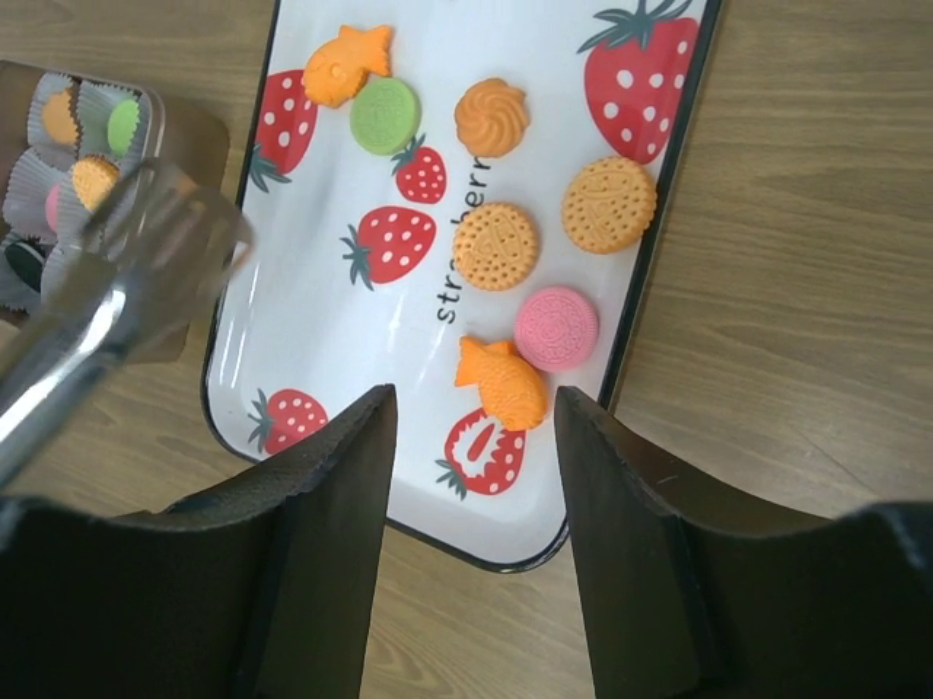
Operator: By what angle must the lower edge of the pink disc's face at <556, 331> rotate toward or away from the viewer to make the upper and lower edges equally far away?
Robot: turn it 2 degrees away from the viewer
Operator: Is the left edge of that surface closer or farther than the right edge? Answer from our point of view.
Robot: farther
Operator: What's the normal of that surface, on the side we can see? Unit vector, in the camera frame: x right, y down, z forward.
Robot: [-0.44, 0.00, -0.90]
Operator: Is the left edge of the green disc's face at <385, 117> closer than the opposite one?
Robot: nope
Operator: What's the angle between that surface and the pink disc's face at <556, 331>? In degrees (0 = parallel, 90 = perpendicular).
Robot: 6 degrees
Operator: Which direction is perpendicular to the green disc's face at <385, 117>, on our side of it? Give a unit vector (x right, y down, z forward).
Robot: [-0.39, 0.08, -0.92]
